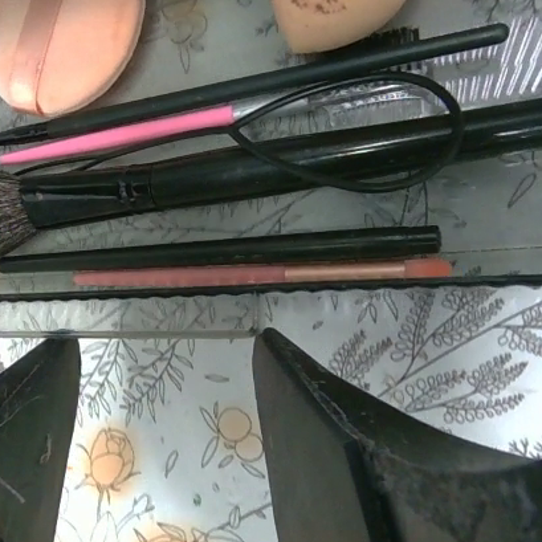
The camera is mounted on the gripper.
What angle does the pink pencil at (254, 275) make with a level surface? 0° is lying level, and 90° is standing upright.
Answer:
1°
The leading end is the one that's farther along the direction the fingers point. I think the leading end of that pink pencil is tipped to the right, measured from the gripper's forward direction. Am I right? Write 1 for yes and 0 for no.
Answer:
0
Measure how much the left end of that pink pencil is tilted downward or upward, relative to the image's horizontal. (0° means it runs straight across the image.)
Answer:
downward by 2°
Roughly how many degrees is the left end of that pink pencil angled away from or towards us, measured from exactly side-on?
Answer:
away from us by 20°
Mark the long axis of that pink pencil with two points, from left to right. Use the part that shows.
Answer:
(73, 280) and (451, 269)
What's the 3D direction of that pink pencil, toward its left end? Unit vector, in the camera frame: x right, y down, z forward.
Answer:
[-0.96, 0.03, 0.29]
